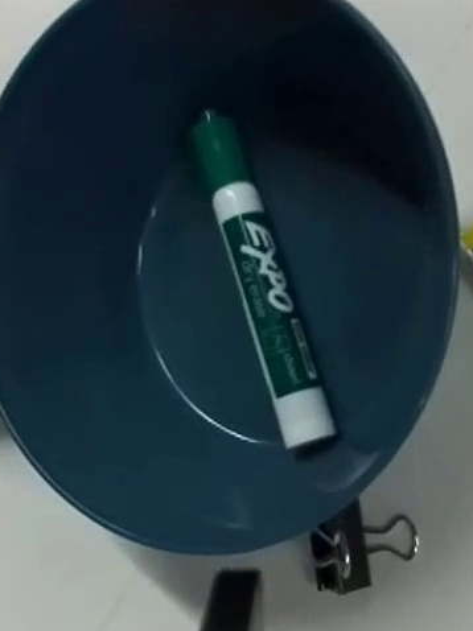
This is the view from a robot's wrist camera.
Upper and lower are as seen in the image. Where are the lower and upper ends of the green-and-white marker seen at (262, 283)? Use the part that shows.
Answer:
(314, 443) and (206, 111)
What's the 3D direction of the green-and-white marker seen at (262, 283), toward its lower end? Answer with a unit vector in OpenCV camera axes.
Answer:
x=0.29, y=0.93, z=-0.22
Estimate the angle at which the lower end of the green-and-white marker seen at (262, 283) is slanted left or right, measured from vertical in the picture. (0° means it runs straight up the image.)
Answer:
right by 18 degrees
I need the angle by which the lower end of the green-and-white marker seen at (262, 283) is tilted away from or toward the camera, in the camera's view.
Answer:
toward by 14 degrees
